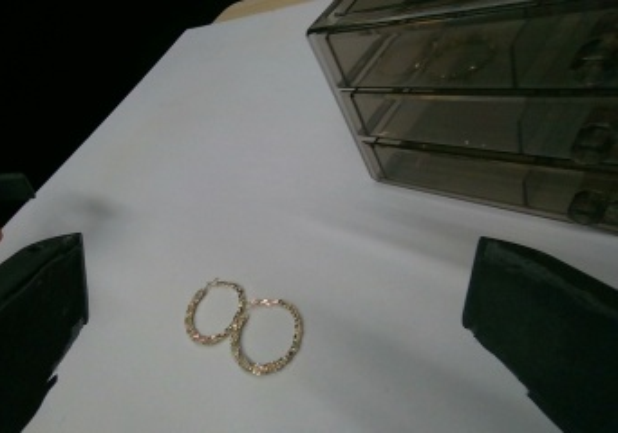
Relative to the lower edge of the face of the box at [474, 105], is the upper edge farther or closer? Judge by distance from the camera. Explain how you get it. Normal (right, down, forward): x=-0.56, y=0.75, z=-0.35
Result: Closer.
